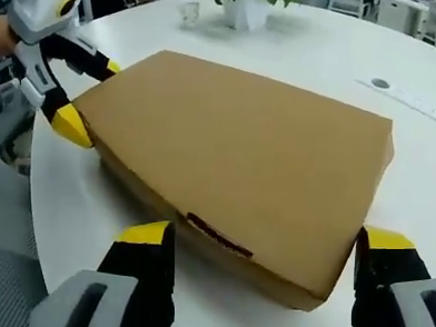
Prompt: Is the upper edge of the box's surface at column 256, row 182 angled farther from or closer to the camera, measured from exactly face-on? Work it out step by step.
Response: Normal (right, down, forward): x=-0.13, y=-0.66, z=-0.74
Result: farther

